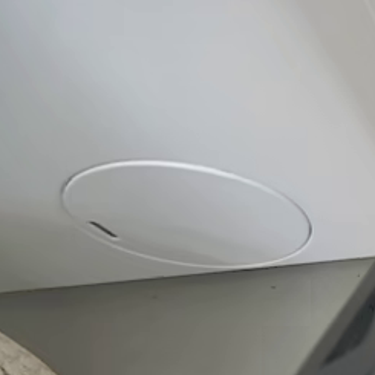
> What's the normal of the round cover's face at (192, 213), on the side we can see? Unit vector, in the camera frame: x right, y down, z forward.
x=-0.20, y=0.86, z=-0.46
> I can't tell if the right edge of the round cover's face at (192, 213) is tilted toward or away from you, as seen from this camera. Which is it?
Toward.
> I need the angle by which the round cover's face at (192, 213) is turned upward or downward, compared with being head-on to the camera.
Down by 64°.
